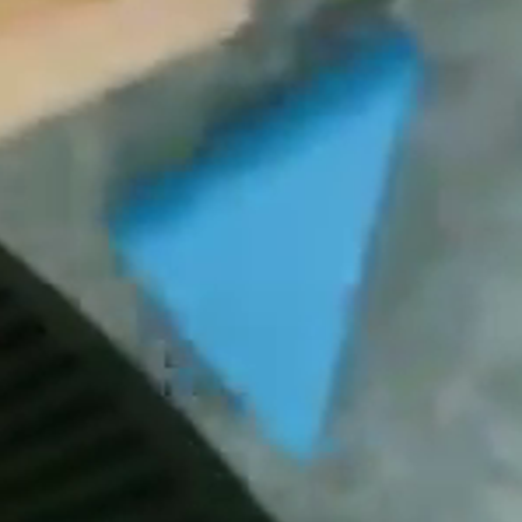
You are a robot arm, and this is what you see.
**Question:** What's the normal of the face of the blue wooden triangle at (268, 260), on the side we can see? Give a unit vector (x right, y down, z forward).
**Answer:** [0.16, 0.55, -0.82]

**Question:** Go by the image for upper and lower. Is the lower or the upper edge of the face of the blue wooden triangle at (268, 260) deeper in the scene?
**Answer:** Lower.

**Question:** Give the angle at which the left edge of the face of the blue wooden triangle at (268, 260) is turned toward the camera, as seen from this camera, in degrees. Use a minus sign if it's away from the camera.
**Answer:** 11

